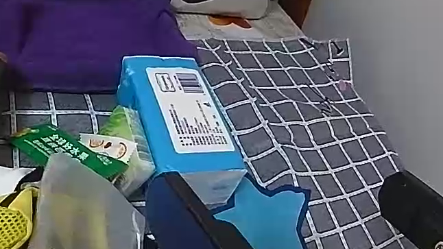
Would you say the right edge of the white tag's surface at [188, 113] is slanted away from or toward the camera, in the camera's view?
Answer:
Away.
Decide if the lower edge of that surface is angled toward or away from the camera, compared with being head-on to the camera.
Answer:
Toward.
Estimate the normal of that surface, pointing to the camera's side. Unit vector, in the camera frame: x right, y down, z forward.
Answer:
x=0.38, y=-0.69, z=-0.62
